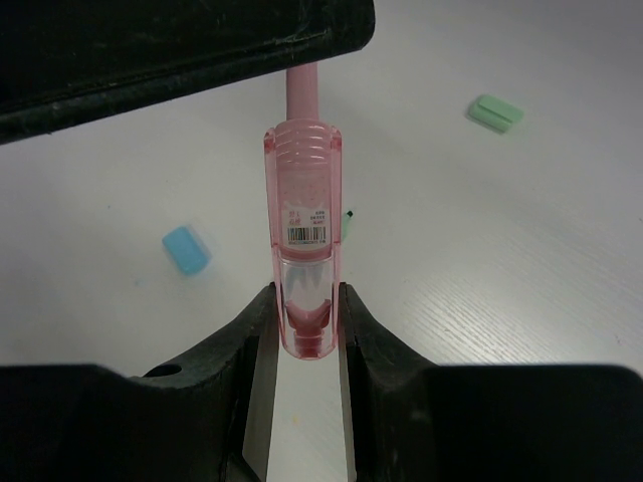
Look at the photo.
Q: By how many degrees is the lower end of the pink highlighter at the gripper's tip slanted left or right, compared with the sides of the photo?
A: right by 3 degrees
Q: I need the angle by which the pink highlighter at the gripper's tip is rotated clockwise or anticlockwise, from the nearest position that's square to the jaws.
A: anticlockwise by 2 degrees
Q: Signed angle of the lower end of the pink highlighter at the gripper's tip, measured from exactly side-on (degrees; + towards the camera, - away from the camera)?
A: -4
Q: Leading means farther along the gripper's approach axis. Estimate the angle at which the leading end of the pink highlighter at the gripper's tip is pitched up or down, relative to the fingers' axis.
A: up by 48 degrees
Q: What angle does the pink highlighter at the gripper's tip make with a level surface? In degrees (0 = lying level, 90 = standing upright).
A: 27 degrees
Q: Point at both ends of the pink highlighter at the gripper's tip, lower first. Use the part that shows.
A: (312, 358) and (299, 64)
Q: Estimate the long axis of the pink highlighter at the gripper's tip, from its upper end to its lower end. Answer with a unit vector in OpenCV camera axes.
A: (0.04, 0.99, 0.13)
